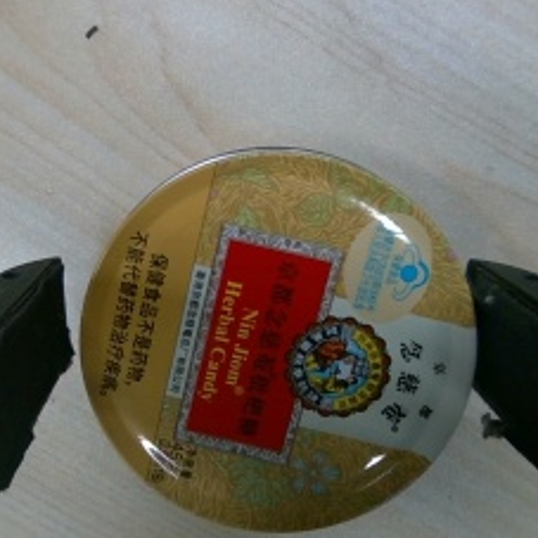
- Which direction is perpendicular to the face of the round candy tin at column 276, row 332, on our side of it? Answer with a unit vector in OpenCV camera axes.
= x=0.07, y=0.16, z=-0.99
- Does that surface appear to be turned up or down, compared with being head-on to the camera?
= down
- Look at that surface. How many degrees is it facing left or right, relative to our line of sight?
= 5° right
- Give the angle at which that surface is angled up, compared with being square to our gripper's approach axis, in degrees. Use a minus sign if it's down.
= 11
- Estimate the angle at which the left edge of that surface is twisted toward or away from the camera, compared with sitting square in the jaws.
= 2° away from the camera
